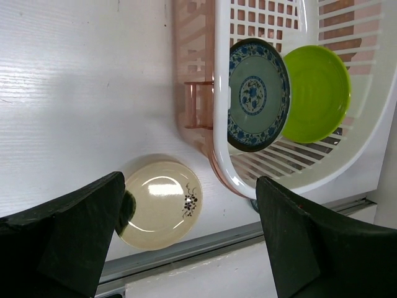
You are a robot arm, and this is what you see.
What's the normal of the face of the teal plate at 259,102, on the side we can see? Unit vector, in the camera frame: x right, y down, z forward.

x=-0.31, y=0.22, z=-0.92

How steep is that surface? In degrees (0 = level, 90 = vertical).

47 degrees

